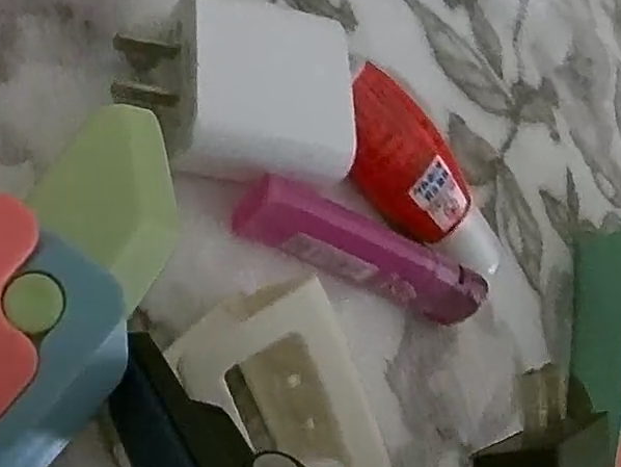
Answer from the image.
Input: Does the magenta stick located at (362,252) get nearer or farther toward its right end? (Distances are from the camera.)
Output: Farther
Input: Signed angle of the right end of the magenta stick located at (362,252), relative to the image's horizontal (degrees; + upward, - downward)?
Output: -27
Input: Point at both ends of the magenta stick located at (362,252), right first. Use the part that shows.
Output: (477,313) and (242,192)
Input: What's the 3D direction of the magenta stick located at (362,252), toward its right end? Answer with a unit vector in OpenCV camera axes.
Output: x=0.79, y=0.37, z=0.48
